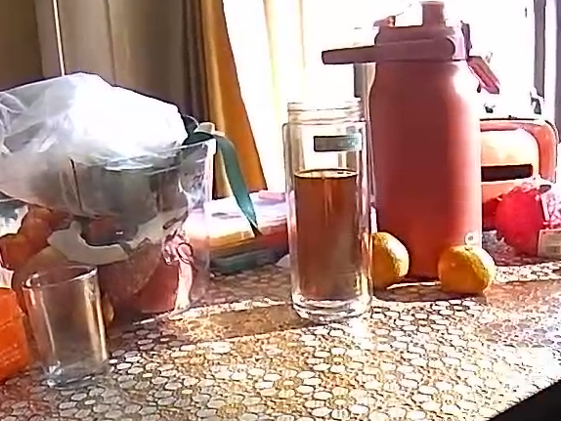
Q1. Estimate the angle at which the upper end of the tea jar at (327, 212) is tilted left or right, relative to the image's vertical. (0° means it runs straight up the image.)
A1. 0°.

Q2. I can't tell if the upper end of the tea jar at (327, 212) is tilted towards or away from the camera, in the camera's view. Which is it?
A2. Towards.

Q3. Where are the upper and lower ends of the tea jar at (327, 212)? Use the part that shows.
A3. (326, 104) and (327, 321)

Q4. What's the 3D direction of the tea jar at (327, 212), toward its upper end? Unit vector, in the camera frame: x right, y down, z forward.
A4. x=-0.03, y=-0.96, z=-0.26

